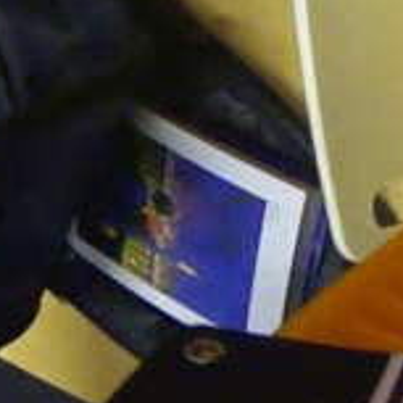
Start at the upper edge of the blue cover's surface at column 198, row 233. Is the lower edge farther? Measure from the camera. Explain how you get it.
Normal (right, down, forward): x=-0.65, y=0.22, z=-0.73
Result: yes
